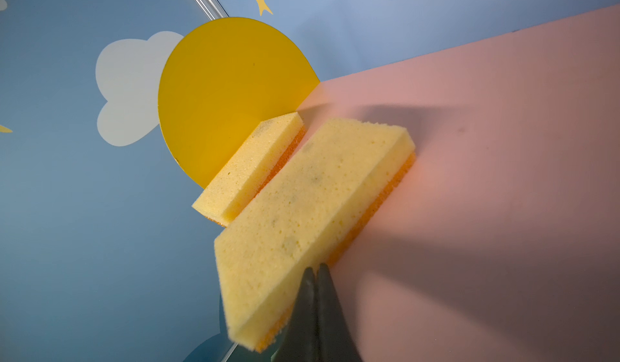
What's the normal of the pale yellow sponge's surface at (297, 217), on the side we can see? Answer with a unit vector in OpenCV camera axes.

[-0.55, -0.61, -0.57]

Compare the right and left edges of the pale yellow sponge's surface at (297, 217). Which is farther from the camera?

Left

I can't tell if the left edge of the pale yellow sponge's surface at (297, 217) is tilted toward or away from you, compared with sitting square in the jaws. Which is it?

Away

